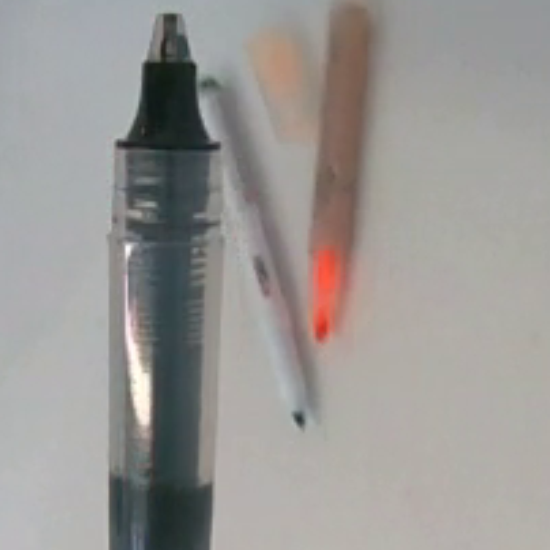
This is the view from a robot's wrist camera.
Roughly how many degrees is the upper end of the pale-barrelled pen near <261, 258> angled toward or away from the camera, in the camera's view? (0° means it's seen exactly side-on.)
Away by 39°

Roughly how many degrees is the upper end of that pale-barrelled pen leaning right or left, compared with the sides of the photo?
Left by 14°

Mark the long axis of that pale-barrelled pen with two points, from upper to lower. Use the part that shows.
<217, 76> and <302, 429>

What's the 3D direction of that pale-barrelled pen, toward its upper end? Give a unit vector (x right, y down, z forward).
x=-0.20, y=-0.77, z=0.61

